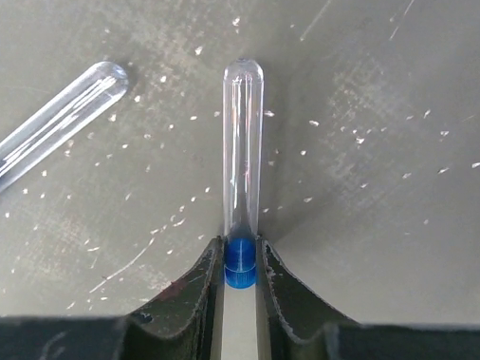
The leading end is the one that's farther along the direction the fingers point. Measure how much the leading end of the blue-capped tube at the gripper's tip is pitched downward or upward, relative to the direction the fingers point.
64 deg upward

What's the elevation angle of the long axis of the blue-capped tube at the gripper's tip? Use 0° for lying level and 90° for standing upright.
3 deg

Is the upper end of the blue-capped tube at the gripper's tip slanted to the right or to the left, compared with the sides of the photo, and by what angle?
0 deg

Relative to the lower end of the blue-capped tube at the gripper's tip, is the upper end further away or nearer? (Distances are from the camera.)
nearer

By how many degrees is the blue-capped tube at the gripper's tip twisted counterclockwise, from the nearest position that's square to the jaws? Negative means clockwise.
0

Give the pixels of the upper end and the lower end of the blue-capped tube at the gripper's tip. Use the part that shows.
(242, 59) and (240, 288)

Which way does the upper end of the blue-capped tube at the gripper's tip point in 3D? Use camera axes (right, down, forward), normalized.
(0.01, -0.93, -0.36)

